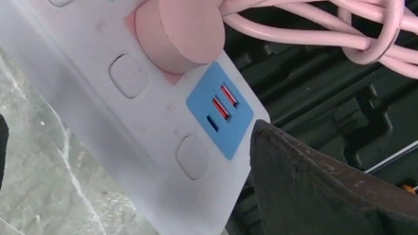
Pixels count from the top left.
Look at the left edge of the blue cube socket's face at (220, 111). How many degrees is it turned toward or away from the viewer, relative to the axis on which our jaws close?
38 degrees toward
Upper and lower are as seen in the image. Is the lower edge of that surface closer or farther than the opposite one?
closer
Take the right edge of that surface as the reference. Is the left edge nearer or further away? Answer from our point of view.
nearer
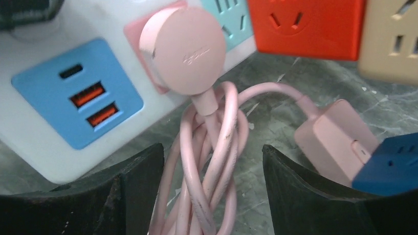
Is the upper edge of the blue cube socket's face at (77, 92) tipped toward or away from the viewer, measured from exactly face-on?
toward
